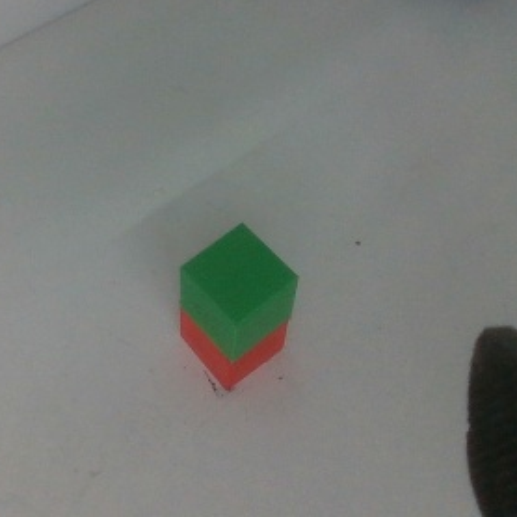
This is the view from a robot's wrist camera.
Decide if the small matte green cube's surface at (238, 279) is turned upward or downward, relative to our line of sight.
Up.

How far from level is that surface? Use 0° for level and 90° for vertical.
2°.

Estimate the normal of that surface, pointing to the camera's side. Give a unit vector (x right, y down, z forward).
(0.04, -0.48, -0.87)

